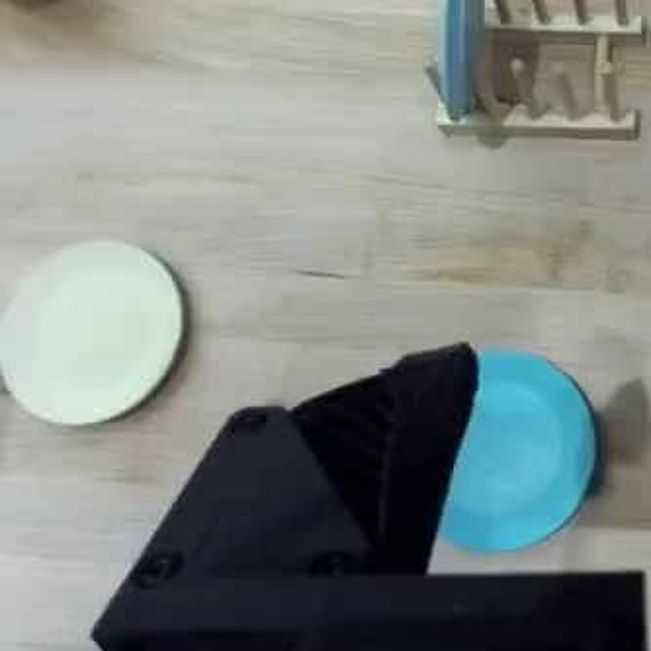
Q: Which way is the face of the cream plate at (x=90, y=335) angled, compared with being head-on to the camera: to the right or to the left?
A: Left
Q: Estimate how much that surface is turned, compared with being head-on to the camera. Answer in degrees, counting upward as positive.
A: 13
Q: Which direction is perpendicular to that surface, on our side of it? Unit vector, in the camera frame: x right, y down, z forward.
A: x=-0.43, y=-0.18, z=-0.89
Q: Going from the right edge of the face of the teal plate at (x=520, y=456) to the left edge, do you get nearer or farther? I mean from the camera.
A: Farther
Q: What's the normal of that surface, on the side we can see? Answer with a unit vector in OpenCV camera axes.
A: x=-0.45, y=-0.20, z=-0.87
